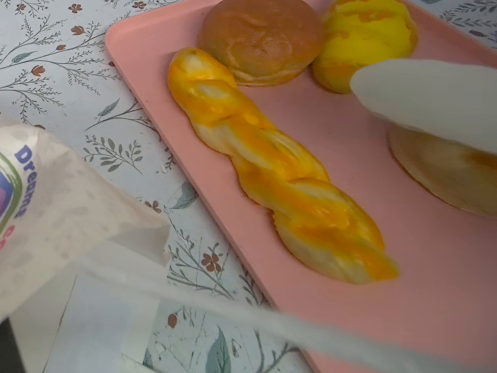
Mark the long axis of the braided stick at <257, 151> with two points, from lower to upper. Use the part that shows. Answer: <374, 284> and <174, 55>
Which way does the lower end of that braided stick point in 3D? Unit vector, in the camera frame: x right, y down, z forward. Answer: (0.54, 0.82, -0.22)
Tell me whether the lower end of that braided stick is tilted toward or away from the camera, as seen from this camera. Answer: Toward
